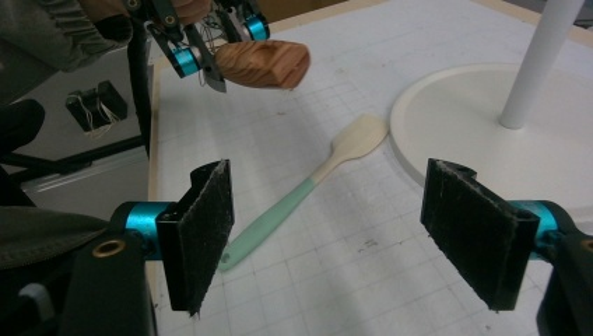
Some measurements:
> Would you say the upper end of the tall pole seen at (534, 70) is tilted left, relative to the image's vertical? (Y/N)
N
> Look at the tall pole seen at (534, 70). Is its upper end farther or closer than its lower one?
closer
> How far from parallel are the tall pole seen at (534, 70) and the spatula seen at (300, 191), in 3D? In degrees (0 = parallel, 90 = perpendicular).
90 degrees
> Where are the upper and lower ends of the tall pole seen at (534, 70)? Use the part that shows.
(568, 0) and (507, 128)
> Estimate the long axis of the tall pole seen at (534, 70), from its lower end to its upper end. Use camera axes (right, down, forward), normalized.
(-0.14, -0.68, -0.72)
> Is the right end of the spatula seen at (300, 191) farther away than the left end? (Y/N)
Y
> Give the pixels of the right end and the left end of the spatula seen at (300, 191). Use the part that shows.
(380, 115) and (218, 269)
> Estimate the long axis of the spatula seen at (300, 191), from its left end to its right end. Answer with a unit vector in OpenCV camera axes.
(0.67, -0.60, 0.44)
